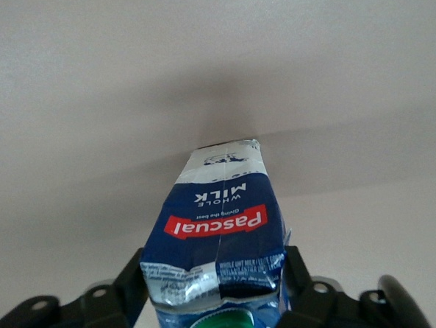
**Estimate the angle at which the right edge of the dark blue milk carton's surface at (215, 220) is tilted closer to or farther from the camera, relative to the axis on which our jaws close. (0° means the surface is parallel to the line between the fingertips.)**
closer to the camera by 4°

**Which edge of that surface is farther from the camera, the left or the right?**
the left edge

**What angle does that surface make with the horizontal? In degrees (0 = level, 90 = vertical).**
87°

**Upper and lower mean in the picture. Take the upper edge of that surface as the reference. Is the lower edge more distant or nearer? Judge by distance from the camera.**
nearer

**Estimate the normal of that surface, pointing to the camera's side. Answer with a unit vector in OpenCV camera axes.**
[-0.11, -0.92, -0.37]

